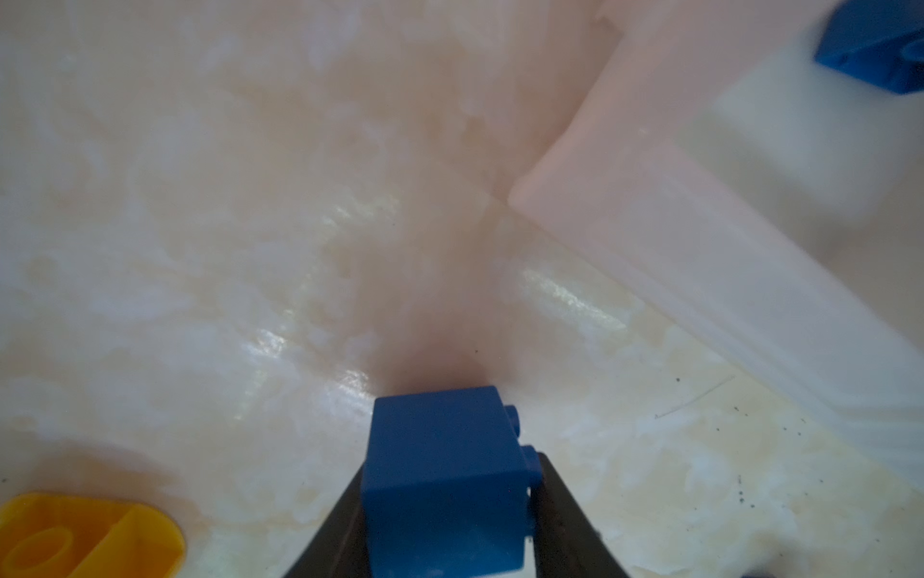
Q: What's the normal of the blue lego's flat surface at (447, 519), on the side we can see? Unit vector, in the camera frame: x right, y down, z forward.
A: (0.12, 0.18, -0.98)
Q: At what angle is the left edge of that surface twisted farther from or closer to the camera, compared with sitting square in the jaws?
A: Closer by 5°.
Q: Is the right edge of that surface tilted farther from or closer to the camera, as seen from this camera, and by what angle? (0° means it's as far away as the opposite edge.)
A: Farther by 6°.
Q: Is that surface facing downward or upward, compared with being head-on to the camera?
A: Down.
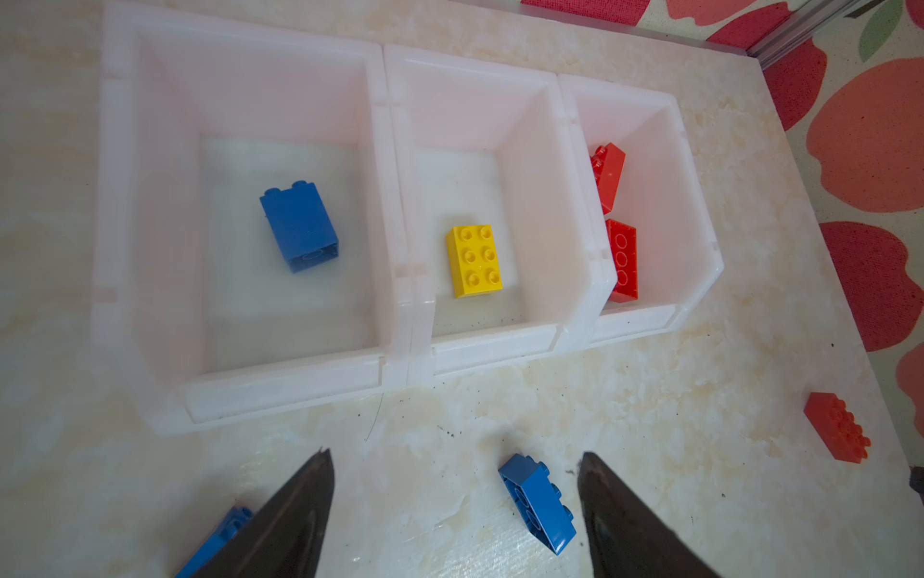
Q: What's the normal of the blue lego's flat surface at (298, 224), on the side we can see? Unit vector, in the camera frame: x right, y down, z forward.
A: (0.32, -0.20, -0.93)
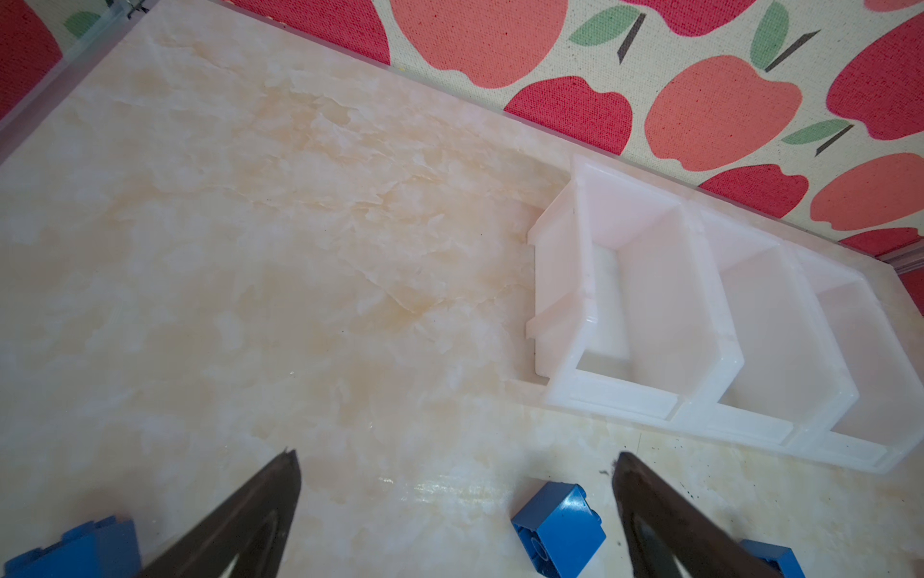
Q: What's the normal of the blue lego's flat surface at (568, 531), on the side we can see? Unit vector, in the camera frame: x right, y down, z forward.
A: (0.32, -0.41, -0.85)
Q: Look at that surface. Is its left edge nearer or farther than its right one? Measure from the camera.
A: Nearer.
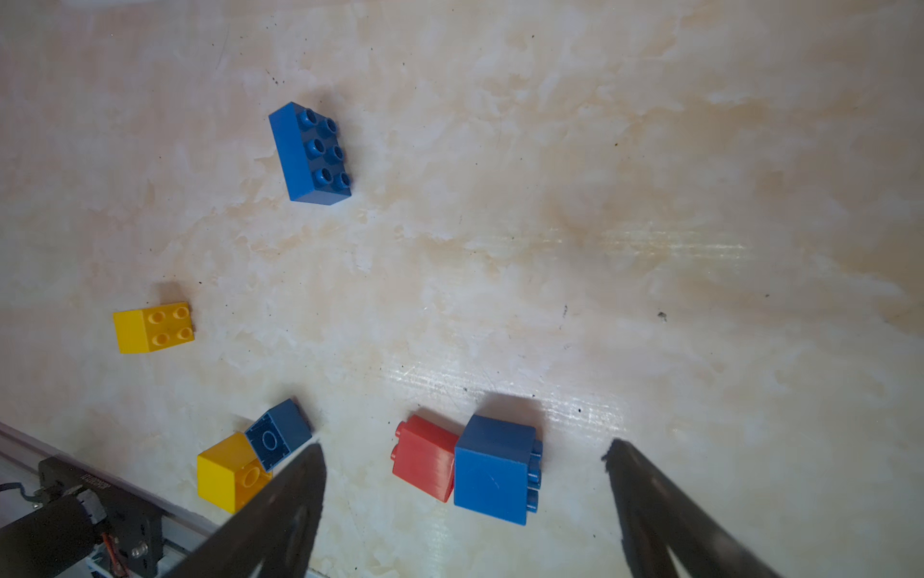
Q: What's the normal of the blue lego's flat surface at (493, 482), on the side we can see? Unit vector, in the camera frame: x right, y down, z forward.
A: (-0.34, 0.12, -0.93)
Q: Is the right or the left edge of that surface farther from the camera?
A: Left.
